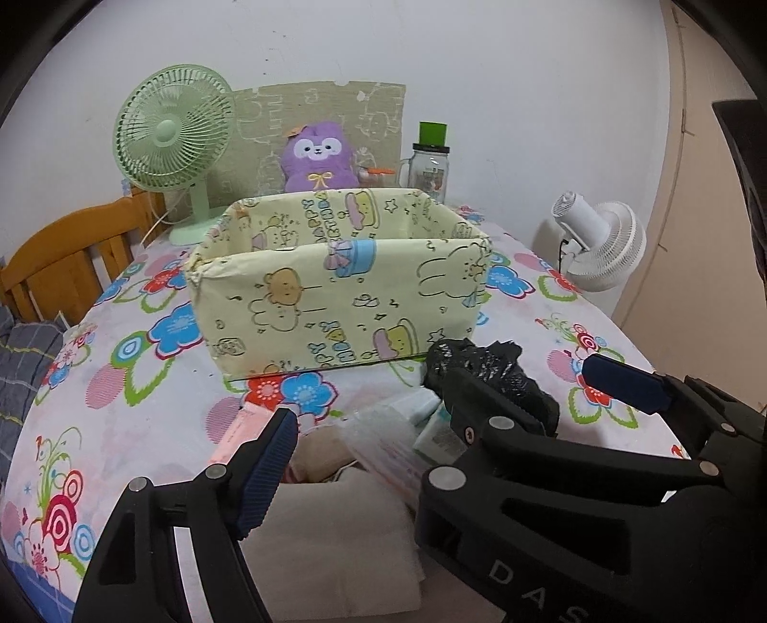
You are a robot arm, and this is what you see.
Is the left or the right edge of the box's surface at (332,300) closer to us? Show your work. Normal (right, down, forward): (0.26, 0.59, -0.77)
Result: the left edge
